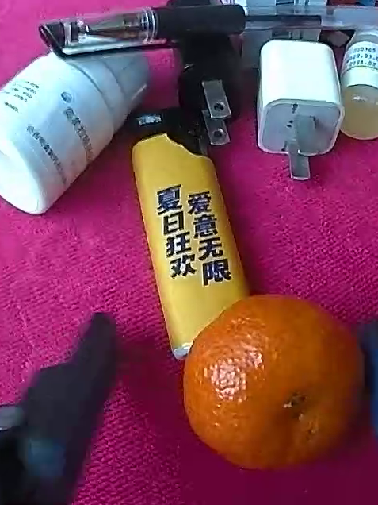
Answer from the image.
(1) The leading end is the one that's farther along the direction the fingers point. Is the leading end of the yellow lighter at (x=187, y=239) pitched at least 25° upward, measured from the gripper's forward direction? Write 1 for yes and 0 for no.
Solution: 1
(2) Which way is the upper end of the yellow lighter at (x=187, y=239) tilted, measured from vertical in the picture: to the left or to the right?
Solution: To the left.
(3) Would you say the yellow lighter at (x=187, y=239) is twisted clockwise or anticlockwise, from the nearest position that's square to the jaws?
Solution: Anticlockwise.
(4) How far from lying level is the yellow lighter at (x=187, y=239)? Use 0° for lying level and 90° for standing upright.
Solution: 2°.
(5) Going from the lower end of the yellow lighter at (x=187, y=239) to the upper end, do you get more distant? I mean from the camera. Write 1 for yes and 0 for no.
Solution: 1
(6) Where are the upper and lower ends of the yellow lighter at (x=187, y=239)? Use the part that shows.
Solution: (x=164, y=132) and (x=212, y=345)
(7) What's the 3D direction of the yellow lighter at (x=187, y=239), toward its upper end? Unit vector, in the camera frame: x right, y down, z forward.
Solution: [-0.20, -0.89, 0.41]
